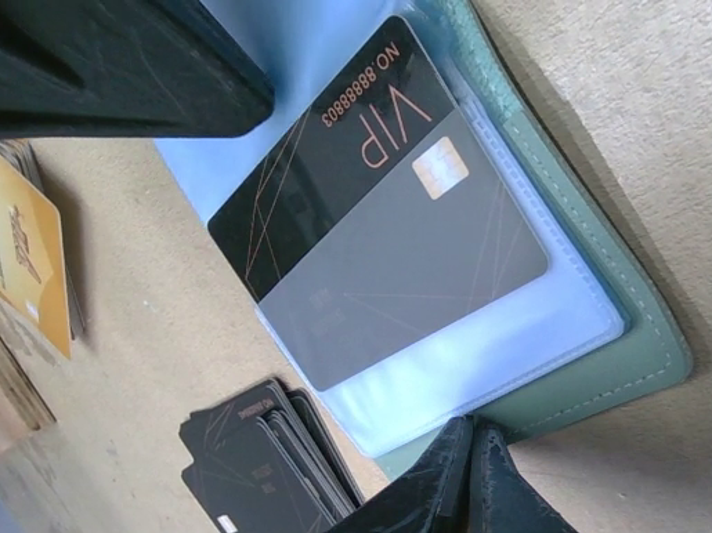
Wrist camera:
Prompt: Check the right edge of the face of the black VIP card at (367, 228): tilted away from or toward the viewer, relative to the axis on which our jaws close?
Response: toward

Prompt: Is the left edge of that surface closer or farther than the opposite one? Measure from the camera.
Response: farther

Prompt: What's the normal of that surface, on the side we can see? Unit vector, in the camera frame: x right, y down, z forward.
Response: x=-0.61, y=0.32, z=-0.72

